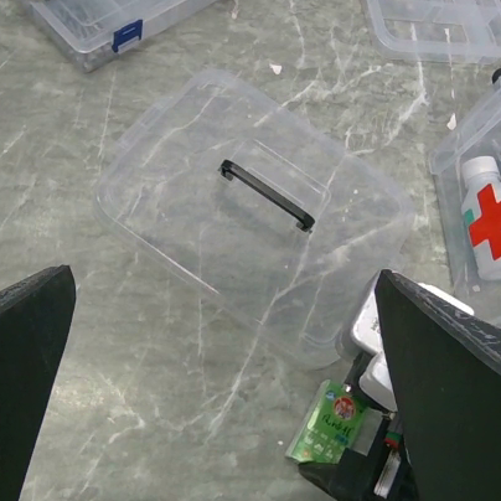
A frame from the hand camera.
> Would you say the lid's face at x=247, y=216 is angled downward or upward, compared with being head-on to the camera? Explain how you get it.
Normal (right, down, forward): (0.23, -0.34, -0.91)
Result: Upward.
